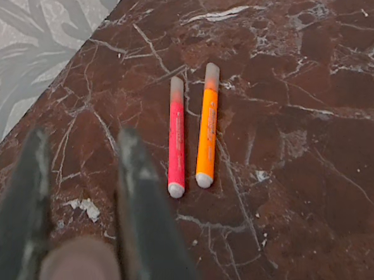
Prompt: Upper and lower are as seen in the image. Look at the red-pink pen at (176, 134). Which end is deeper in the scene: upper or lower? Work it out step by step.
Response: Ends: upper (177, 76); lower (176, 198)
Axis, lower to upper (right, down, forward): [0.03, -0.76, 0.65]
Result: The upper end

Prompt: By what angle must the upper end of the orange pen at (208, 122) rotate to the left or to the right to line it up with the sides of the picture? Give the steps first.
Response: Ends: upper (213, 63); lower (203, 188)
Result: Turn it to the left by 5 degrees

